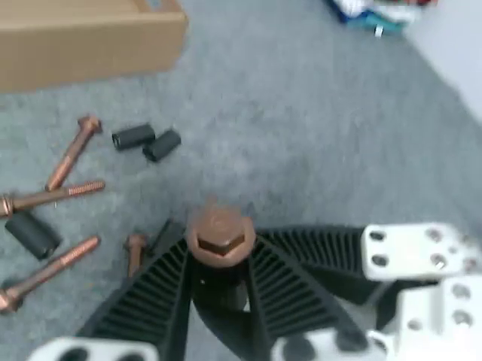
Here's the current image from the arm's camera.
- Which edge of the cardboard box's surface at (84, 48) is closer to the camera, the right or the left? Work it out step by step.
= Normal (right, down, forward): (0.46, 0.85, -0.25)
Result: left
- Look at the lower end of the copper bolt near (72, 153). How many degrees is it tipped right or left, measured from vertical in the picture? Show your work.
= Ends: lower (49, 191); upper (95, 117)
Result: left by 32°
